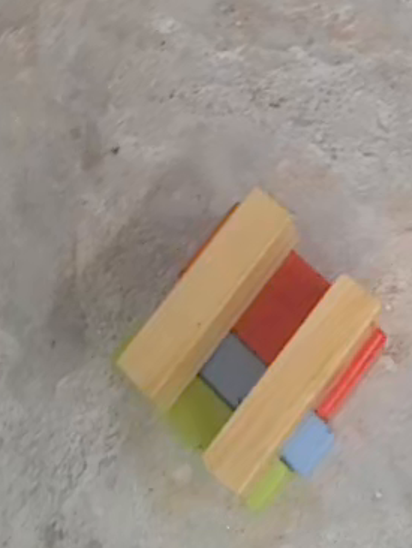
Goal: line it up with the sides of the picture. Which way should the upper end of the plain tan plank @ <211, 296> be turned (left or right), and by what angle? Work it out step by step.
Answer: Ends: upper <278, 203>; lower <140, 393>
Result: Turn it left by 36 deg
